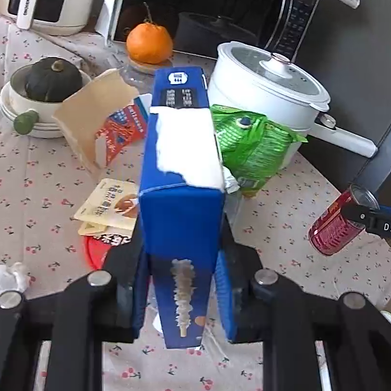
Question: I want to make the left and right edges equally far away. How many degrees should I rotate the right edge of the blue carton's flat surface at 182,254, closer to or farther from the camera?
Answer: 0 deg

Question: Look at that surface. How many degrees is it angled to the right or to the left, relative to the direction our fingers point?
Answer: 0 deg

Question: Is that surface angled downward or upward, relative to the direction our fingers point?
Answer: down

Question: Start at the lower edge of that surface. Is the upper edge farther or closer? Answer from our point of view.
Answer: closer

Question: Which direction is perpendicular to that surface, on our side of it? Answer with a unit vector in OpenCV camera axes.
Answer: (0.04, 0.65, -0.76)

